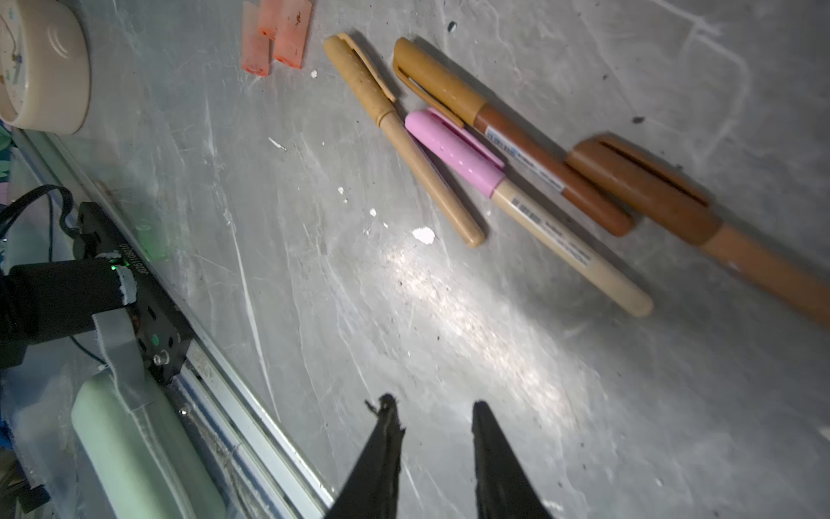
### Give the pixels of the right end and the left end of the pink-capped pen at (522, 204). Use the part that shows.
(646, 316) and (412, 107)

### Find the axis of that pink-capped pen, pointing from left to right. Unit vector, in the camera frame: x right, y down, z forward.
x=0.69, y=0.68, z=-0.24

